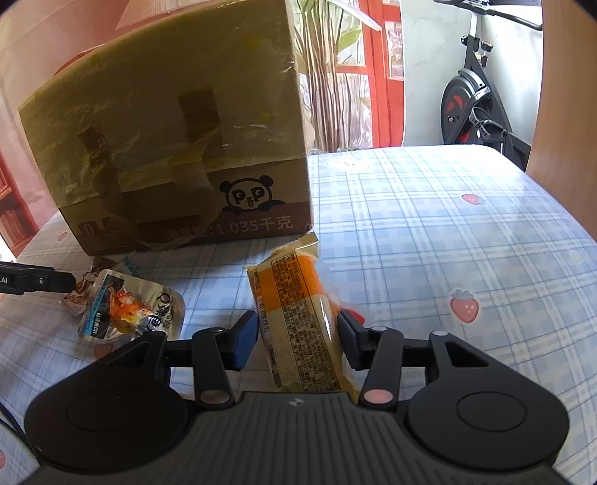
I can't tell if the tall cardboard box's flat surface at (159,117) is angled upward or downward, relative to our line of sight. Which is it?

downward

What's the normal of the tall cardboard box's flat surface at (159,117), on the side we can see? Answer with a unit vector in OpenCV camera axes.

x=0.01, y=0.64, z=-0.77

